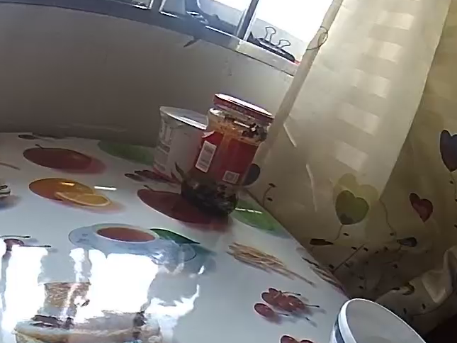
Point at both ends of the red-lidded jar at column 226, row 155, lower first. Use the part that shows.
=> column 205, row 210 and column 245, row 101
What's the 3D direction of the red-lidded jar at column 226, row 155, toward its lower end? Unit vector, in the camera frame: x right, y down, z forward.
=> x=-0.35, y=0.91, z=0.21
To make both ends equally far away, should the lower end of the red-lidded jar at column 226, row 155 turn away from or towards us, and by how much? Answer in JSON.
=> {"turn": "towards", "degrees": 11}
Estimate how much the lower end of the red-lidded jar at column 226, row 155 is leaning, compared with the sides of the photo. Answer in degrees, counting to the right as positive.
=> -20
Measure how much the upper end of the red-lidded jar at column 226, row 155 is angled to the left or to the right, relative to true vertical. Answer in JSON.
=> {"direction": "left", "degrees": 2}
